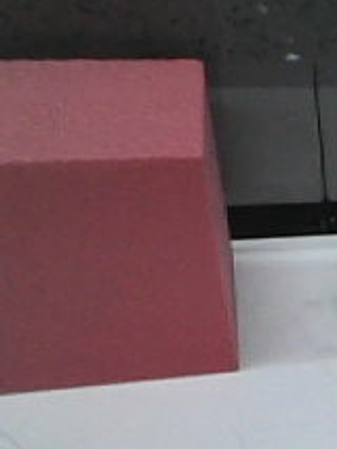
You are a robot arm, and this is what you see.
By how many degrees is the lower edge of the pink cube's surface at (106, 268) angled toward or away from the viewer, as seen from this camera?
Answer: Away by 32°
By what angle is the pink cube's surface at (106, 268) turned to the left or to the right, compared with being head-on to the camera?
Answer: Left by 5°
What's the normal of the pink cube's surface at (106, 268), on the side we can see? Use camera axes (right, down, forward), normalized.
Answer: x=-0.04, y=0.49, z=-0.87
